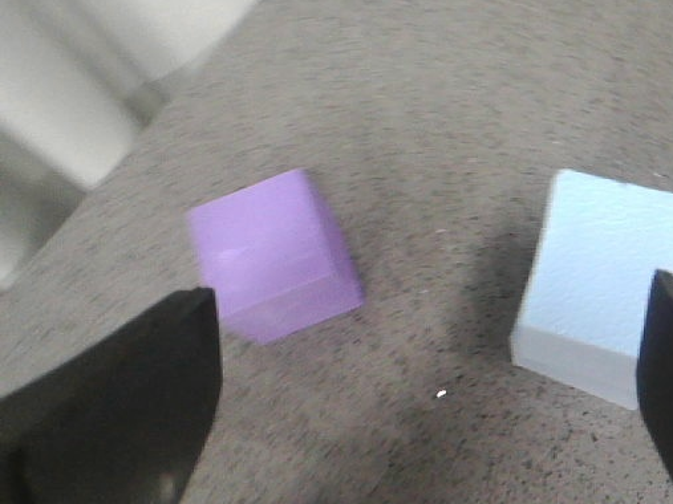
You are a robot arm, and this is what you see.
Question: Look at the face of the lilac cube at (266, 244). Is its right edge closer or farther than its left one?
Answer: closer

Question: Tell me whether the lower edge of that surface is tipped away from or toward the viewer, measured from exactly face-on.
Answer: toward

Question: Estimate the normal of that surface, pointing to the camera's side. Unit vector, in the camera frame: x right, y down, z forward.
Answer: [-0.25, -0.31, -0.92]

